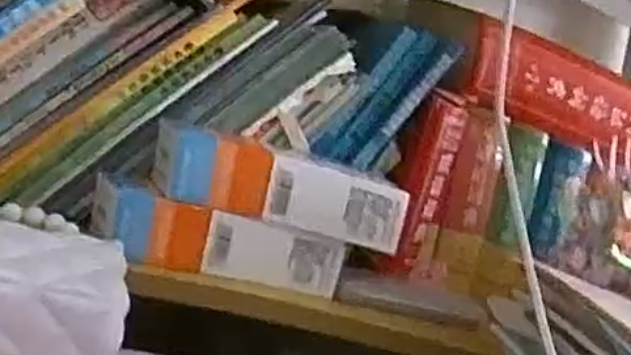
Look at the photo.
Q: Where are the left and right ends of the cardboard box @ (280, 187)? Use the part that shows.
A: (154, 155) and (404, 225)
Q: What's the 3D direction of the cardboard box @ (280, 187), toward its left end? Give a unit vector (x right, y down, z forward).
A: x=-0.90, y=-0.23, z=-0.37
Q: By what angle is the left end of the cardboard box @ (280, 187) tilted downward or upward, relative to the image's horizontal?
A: up by 16 deg
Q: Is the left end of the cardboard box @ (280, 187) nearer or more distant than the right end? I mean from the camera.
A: nearer
